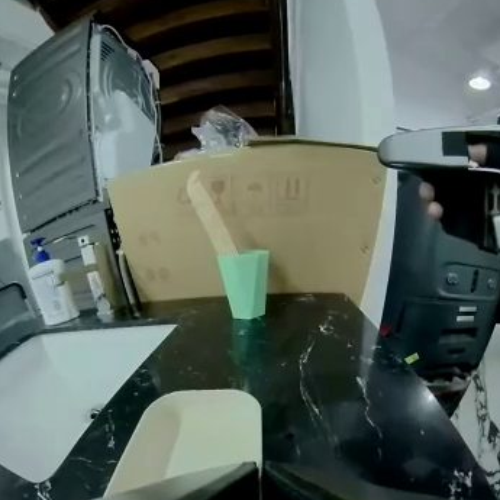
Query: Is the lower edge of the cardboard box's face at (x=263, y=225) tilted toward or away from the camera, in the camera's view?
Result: away
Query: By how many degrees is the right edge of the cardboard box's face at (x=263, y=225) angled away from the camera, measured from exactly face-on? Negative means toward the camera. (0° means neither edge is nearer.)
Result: -3
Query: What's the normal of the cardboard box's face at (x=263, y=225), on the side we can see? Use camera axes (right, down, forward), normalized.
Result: [-0.10, 0.26, -0.96]
